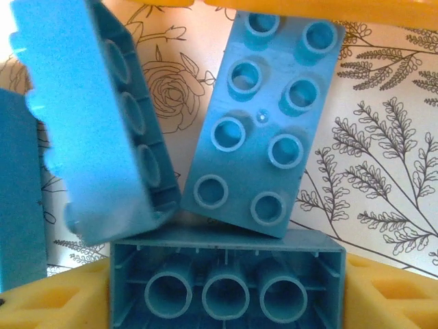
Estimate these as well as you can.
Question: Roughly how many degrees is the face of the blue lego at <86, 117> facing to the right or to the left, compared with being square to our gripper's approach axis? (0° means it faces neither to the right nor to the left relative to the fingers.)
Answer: Right by 1 degree

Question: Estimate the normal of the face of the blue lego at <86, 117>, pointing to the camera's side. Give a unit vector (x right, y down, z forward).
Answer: [0.01, 0.05, -1.00]

